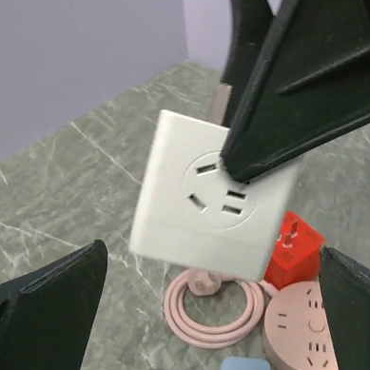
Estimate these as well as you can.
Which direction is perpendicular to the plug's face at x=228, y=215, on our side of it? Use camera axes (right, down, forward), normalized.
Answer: x=-0.01, y=0.20, z=-0.98
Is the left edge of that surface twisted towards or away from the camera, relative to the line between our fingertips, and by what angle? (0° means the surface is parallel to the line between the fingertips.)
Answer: 6 degrees towards.
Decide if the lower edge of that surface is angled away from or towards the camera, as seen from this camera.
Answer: Away.
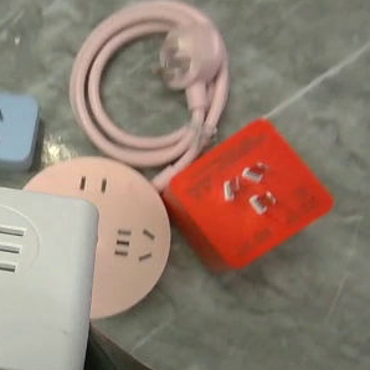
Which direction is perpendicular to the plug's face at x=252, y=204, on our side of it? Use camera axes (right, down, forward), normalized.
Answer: x=0.15, y=-0.20, z=-0.97
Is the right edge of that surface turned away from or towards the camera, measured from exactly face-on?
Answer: Away.
